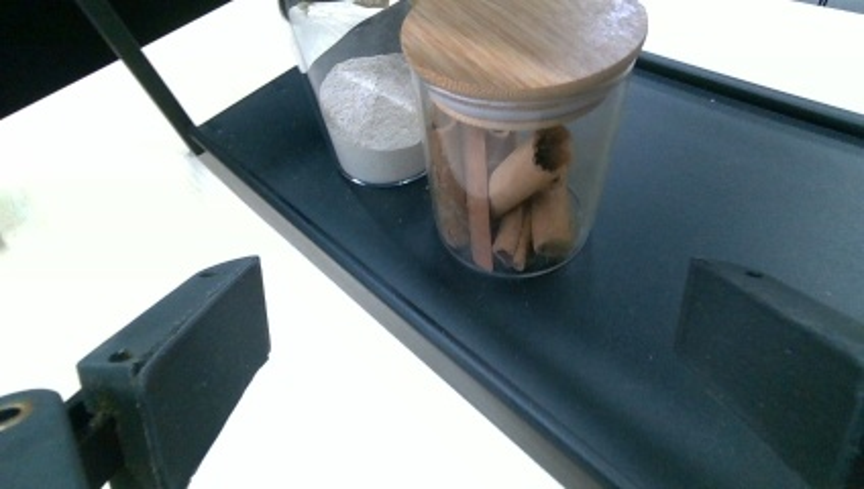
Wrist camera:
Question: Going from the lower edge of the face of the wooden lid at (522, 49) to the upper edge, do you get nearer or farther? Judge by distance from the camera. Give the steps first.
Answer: Normal (right, down, forward): [-0.12, -0.59, -0.80]
Result: Farther.

